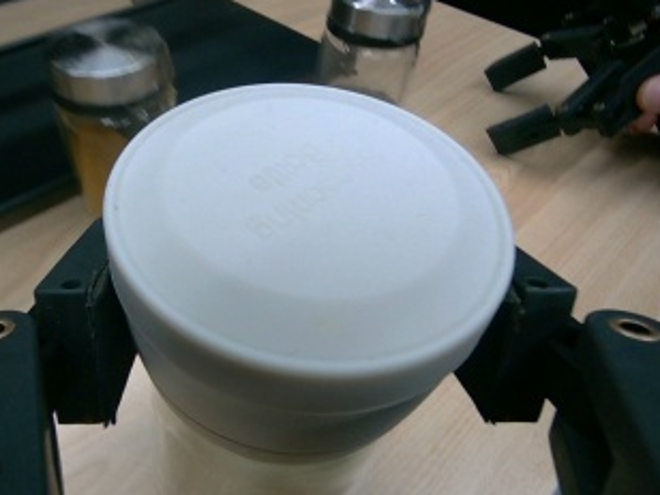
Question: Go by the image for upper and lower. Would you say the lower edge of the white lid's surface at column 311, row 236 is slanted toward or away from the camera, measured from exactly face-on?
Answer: toward

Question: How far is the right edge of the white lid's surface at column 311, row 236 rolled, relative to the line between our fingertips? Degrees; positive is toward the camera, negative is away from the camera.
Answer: -3

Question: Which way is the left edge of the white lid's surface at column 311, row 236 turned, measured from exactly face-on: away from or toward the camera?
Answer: toward

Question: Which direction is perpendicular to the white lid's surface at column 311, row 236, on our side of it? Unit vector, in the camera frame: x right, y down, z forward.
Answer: x=0.18, y=-0.60, z=-0.78

